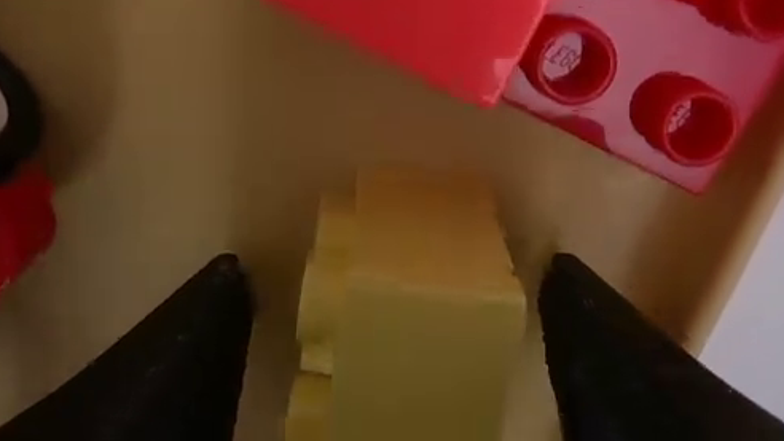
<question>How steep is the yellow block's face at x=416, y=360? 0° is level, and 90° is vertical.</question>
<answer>5 deg</answer>
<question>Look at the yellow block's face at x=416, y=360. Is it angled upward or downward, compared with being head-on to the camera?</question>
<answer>Downward</answer>
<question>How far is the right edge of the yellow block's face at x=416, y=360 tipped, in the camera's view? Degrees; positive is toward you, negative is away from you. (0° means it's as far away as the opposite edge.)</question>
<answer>3</answer>
